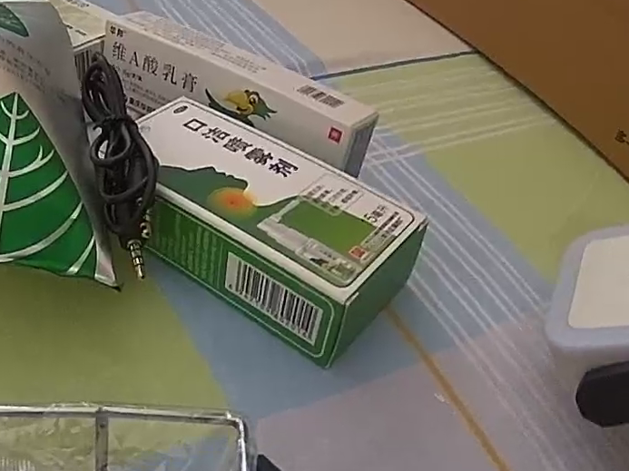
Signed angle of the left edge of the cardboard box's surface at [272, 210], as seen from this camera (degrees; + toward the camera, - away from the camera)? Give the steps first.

Normal (right, down, forward): x=0.15, y=-0.75, z=-0.64
Result: 10

